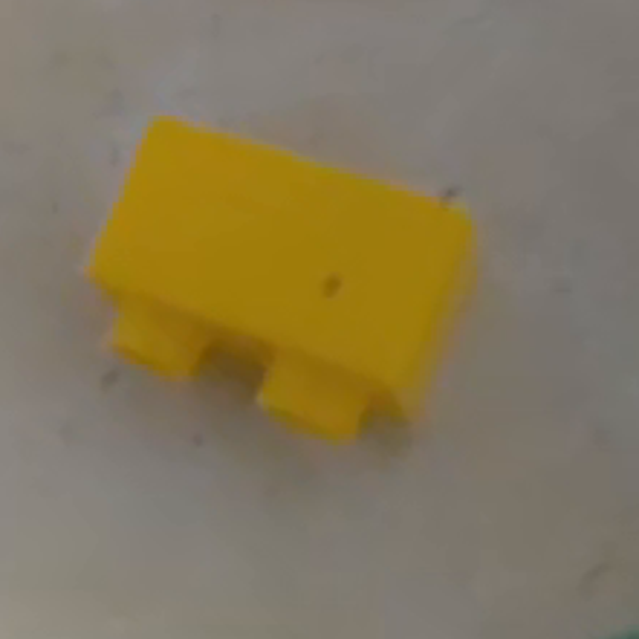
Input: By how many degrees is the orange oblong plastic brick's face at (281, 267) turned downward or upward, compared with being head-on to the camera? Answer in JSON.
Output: {"direction": "up", "degrees": 15}
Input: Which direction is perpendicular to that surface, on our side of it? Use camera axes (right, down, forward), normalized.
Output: [-0.11, -0.25, -0.96]
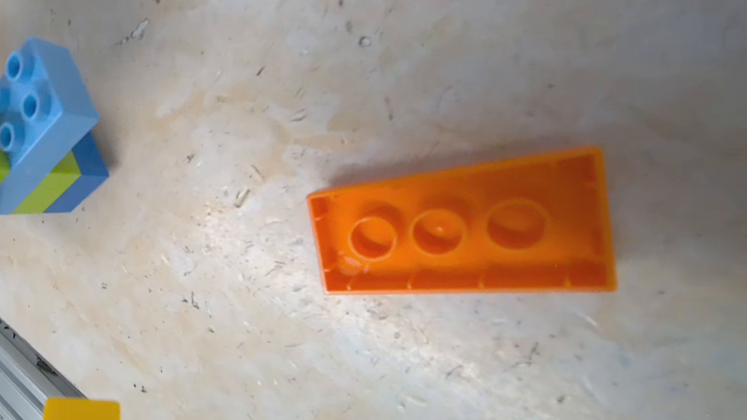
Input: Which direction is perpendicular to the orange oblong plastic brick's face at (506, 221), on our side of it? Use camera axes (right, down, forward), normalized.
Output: [-0.23, 0.21, -0.95]
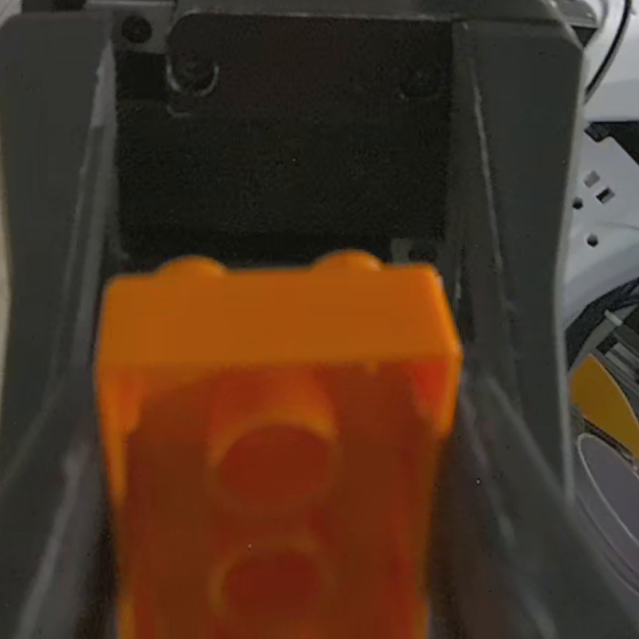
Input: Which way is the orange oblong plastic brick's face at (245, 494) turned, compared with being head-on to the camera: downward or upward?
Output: Down.
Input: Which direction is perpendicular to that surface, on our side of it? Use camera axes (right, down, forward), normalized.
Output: [0.11, 0.55, -0.83]
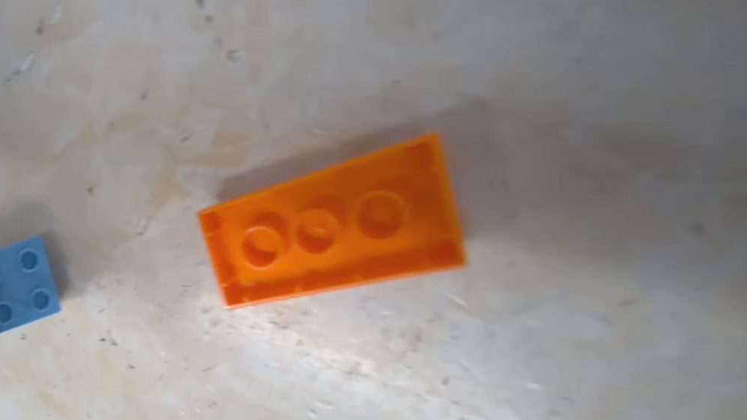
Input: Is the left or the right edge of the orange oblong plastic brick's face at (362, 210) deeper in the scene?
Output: The left edge.
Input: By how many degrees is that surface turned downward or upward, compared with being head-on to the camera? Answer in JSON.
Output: {"direction": "down", "degrees": 11}
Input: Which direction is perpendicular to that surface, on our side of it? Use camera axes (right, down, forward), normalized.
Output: [-0.15, 0.18, -0.97]
